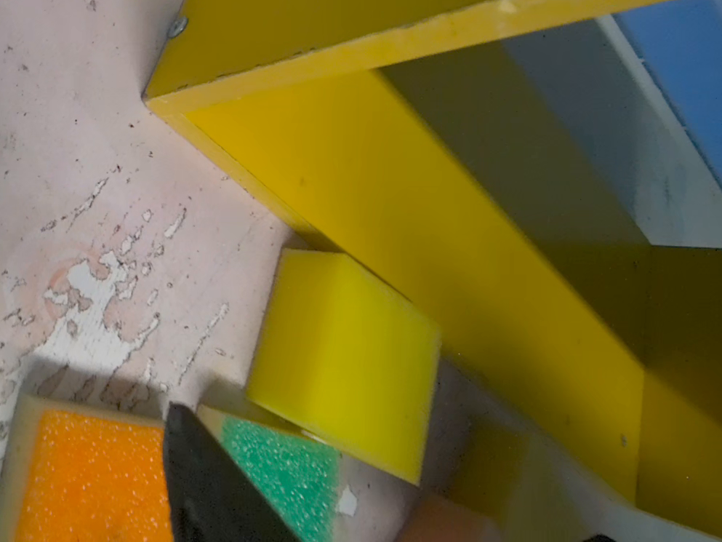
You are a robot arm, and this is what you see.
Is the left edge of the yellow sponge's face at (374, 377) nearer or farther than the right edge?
Nearer.

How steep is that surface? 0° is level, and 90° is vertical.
4 deg.

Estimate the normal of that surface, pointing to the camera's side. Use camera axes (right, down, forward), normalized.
x=0.85, y=-0.01, z=-0.52

